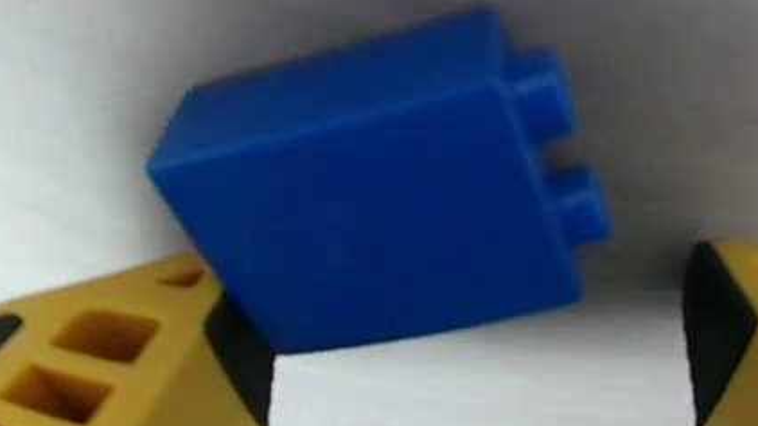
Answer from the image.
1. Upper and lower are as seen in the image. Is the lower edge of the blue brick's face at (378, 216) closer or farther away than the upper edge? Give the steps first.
Normal (right, down, forward): x=-0.12, y=0.65, z=-0.75
Result: farther away
